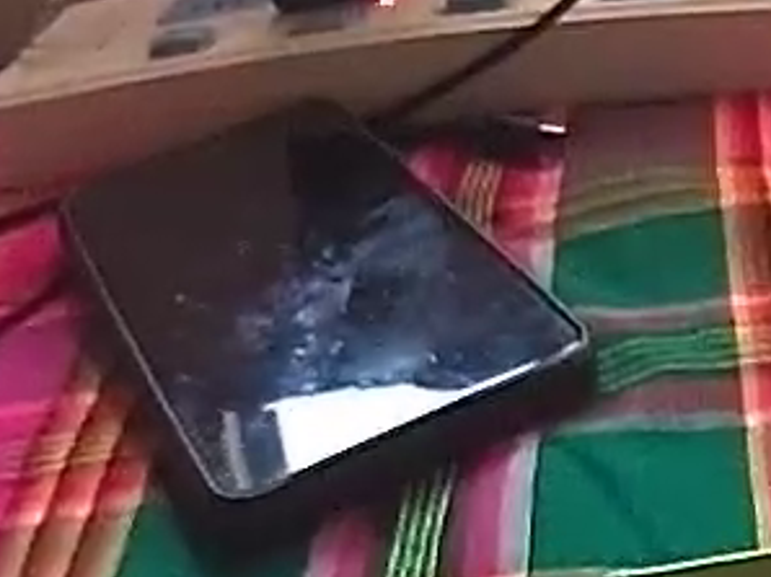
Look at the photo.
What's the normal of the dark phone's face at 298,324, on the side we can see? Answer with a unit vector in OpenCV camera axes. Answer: (-0.18, -0.86, -0.47)
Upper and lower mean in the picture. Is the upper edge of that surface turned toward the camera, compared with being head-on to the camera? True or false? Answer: False
